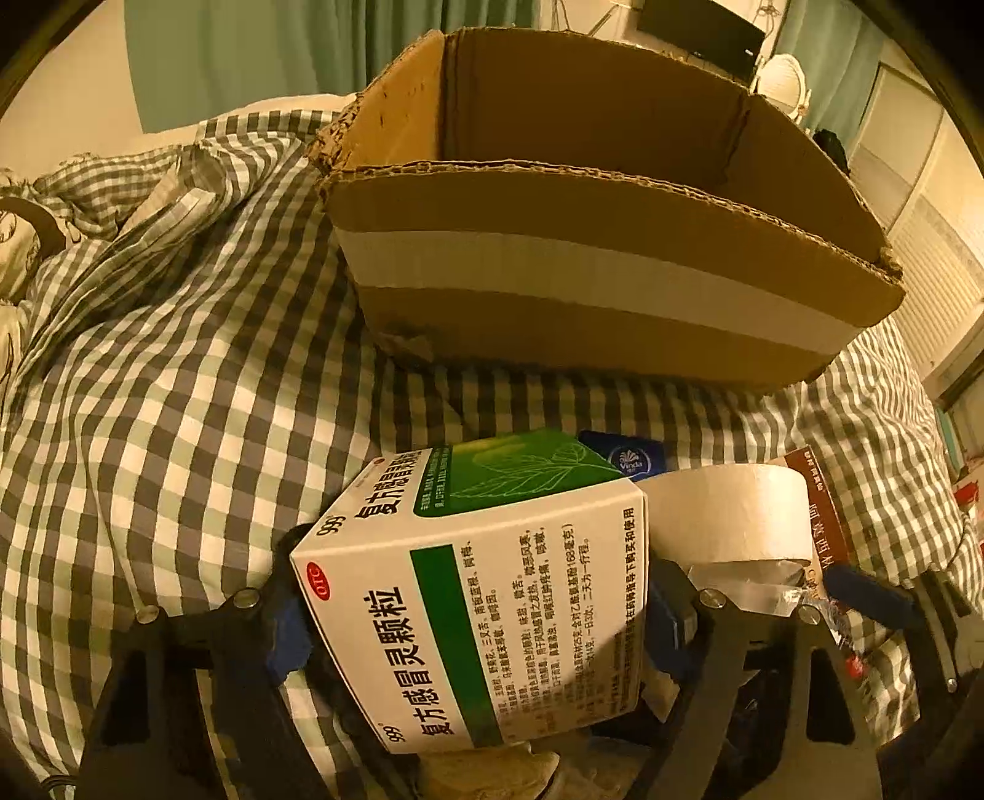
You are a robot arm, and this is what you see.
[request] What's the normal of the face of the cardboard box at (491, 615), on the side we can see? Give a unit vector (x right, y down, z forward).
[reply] (0.11, 0.09, -0.99)
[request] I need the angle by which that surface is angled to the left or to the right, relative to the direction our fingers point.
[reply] 3 deg right
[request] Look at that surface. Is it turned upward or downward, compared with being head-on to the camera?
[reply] down
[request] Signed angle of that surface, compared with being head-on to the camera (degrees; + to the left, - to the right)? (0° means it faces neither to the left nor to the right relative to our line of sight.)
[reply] -8
